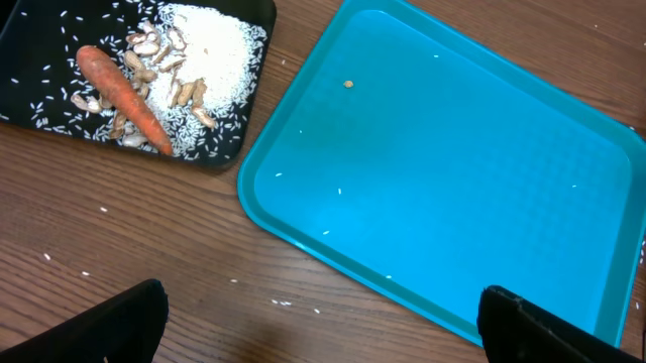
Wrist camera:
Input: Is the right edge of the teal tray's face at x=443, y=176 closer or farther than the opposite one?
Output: farther
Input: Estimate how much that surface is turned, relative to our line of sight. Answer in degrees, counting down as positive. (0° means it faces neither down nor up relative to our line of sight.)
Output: -15
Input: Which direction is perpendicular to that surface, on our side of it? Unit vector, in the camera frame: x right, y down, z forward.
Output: [0.14, -0.22, -0.97]
